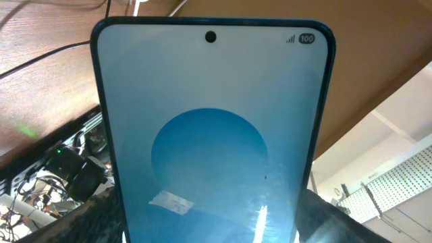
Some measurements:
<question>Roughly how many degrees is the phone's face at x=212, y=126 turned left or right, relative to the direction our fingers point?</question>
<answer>0°</answer>
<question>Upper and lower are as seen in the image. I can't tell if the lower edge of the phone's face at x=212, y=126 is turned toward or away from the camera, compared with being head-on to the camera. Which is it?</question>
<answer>away</answer>
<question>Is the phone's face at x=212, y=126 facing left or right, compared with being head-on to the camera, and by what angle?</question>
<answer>1° left</answer>
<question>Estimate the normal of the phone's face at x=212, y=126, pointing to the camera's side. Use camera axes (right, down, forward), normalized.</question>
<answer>[-0.01, 0.37, -0.93]</answer>
